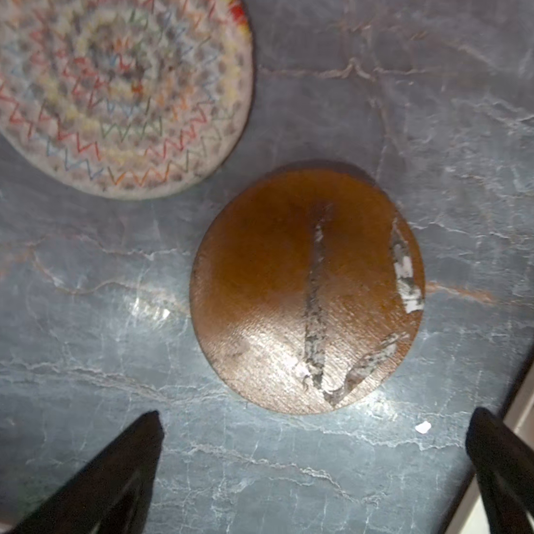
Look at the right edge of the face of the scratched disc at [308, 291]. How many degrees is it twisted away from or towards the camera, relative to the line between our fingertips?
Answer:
Away by 9 deg.
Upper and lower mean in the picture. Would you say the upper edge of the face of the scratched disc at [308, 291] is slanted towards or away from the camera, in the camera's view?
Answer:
Towards.
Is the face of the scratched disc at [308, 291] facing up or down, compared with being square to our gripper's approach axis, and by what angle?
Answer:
Up by 17 deg.
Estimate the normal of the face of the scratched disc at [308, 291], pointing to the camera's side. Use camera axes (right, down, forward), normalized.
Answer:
(0.02, 0.24, -0.97)
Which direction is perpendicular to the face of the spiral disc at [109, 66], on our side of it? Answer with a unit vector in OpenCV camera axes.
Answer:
(0.01, 0.19, -0.98)
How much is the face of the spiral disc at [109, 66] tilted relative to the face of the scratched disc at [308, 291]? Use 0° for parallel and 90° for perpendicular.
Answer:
3 deg.
